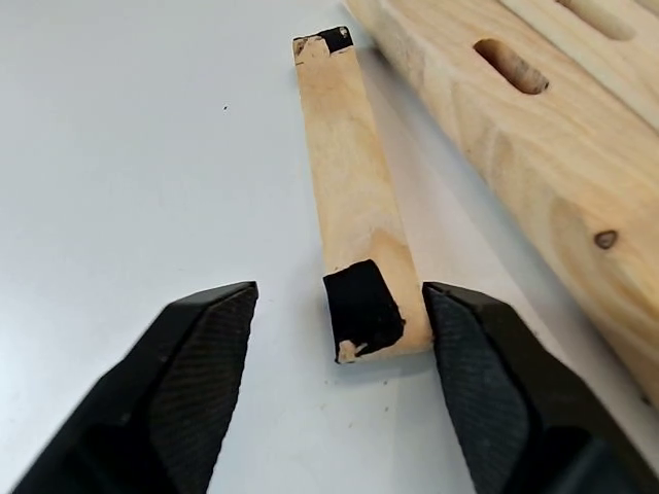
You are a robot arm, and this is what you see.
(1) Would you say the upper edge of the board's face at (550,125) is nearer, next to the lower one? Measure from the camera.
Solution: nope
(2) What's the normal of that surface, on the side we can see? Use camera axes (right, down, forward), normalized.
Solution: x=-0.18, y=-0.49, z=-0.85
